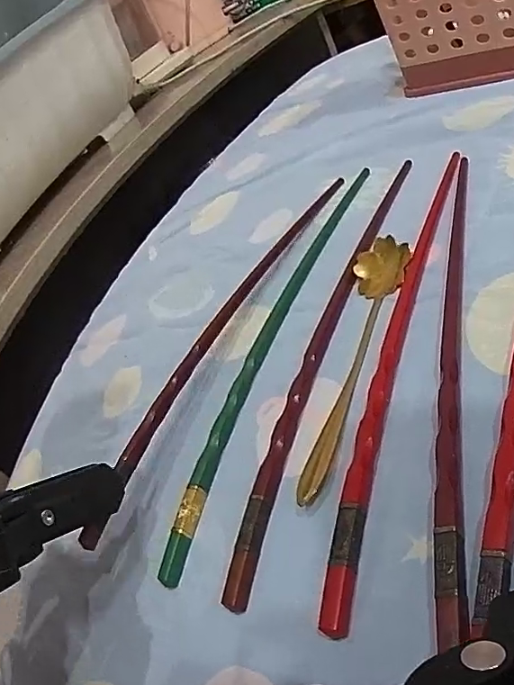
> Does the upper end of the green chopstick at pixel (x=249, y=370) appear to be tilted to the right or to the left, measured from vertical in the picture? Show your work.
Ends: upper (x=367, y=169); lower (x=166, y=586)
Result: To the right.
